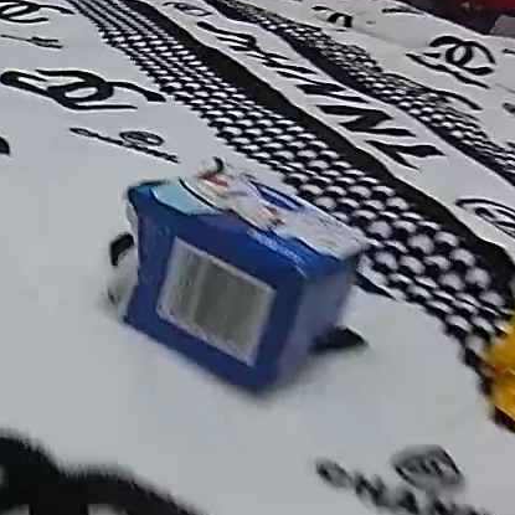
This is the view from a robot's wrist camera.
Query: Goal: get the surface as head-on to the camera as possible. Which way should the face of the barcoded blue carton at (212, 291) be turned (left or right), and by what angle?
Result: turn it 30° right
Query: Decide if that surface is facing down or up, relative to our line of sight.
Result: down
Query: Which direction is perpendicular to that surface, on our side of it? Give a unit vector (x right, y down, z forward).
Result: x=-0.44, y=0.16, z=-0.88
